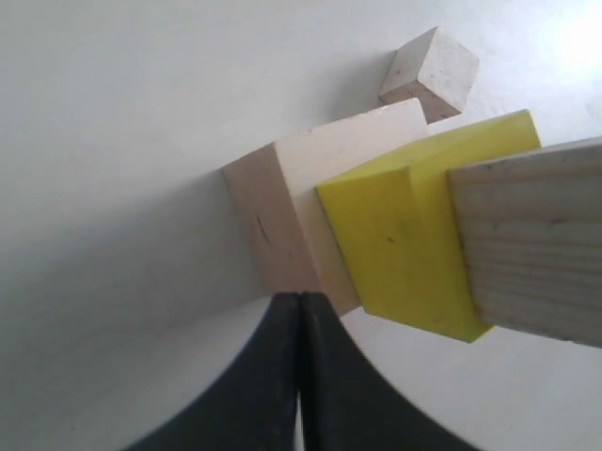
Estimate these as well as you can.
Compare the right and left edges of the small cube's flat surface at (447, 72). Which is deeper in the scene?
right
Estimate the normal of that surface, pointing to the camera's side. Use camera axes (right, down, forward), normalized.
[0.40, -0.01, -0.91]
